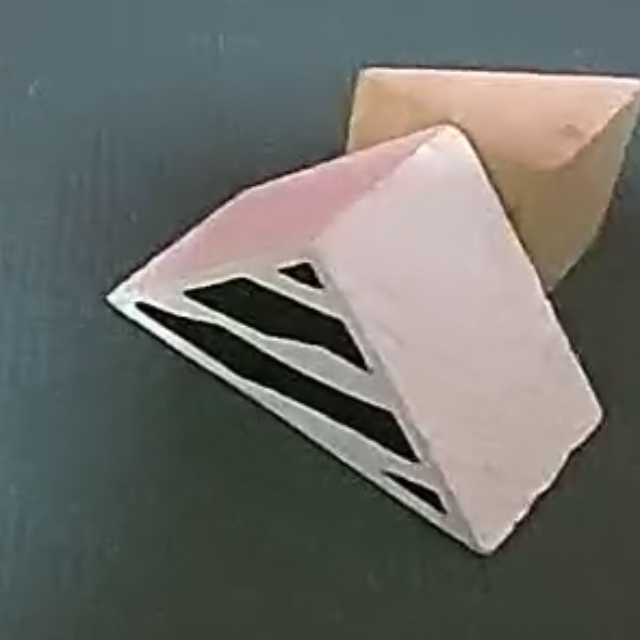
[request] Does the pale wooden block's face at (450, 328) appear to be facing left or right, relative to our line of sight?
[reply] right
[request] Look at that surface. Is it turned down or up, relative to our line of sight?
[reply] up
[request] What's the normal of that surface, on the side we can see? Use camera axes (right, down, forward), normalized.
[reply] x=0.64, y=-0.13, z=-0.76
